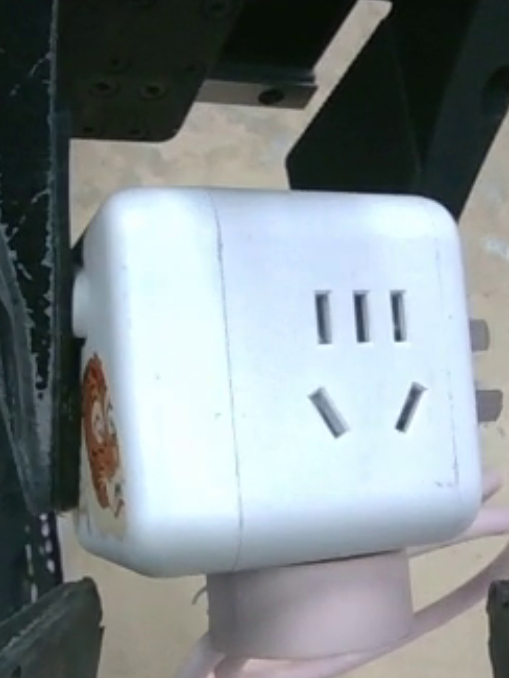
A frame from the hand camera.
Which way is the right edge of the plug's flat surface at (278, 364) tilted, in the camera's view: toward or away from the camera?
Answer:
Away
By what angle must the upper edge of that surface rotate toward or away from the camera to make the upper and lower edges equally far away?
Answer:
Turn it toward the camera by 8 degrees
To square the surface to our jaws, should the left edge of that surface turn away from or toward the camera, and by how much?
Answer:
Turn it away from the camera by 21 degrees
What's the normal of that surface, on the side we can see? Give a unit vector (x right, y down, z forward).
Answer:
(0.31, -0.15, -0.94)
